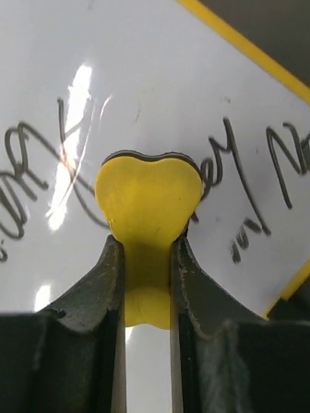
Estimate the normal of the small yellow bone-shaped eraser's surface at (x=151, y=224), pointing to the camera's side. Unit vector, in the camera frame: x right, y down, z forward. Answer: x=0.00, y=0.29, z=-0.96
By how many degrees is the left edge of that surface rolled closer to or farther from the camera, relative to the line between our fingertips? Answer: Closer by 1°
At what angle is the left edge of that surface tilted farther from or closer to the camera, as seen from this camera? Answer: 0°
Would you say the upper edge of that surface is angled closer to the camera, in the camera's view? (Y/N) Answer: Y
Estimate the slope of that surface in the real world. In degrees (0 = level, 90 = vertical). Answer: 44°
